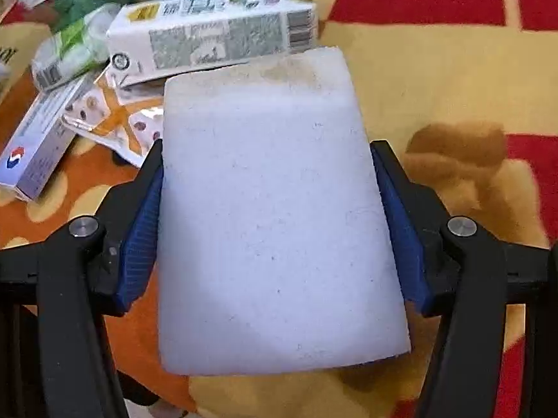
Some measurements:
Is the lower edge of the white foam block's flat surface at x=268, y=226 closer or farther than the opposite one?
Closer.
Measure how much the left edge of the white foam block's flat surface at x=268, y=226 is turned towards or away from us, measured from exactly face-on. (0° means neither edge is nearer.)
9° away.
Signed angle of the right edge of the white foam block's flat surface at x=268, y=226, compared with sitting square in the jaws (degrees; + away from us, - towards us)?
-10
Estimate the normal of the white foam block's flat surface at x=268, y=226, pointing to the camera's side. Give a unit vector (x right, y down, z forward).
[-0.13, -0.28, -0.95]
